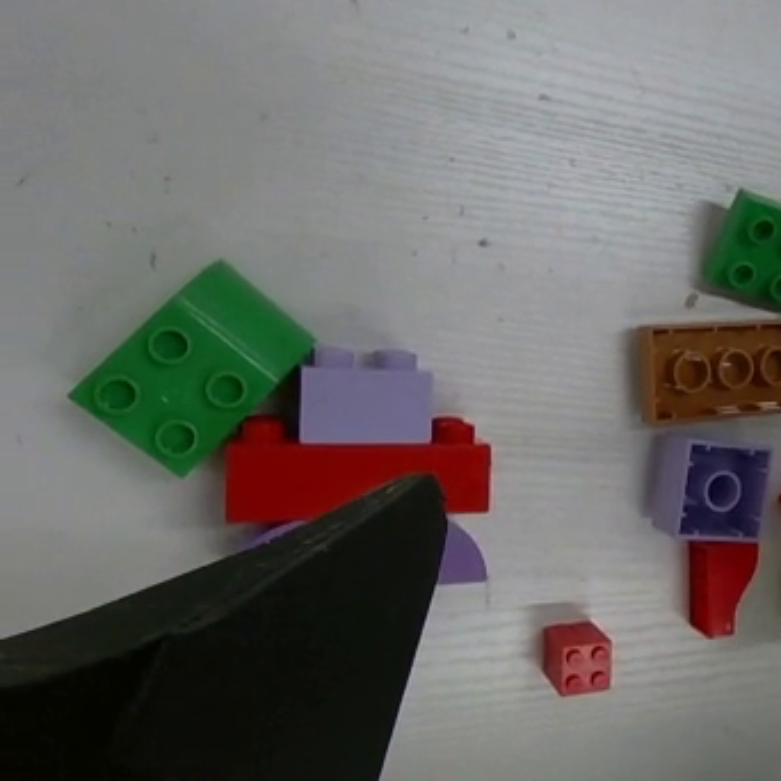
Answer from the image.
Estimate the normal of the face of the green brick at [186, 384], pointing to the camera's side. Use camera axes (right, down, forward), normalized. [0.08, 0.01, -1.00]
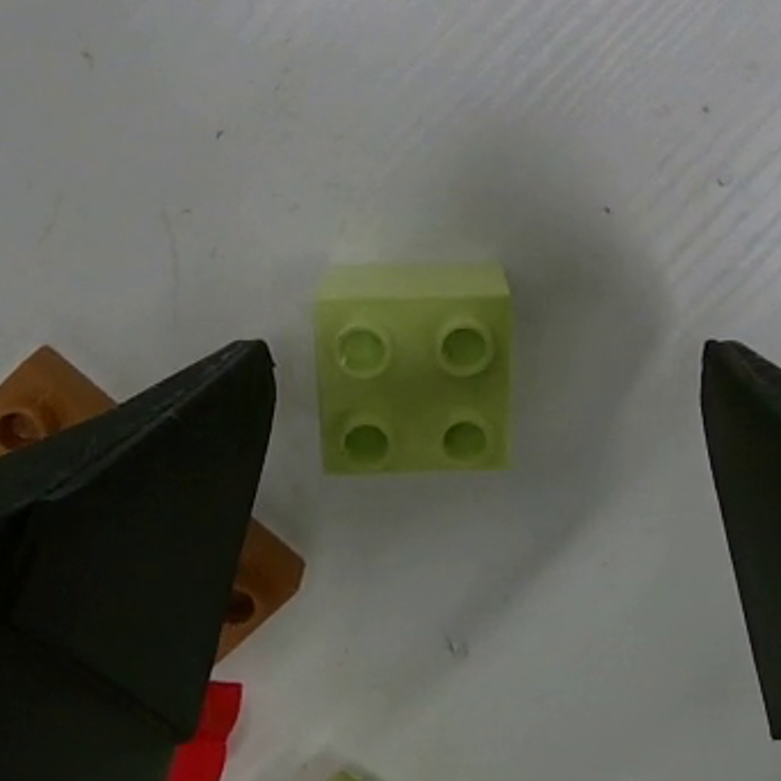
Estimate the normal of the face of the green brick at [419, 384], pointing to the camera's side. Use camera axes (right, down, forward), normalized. [-0.06, 0.37, -0.93]
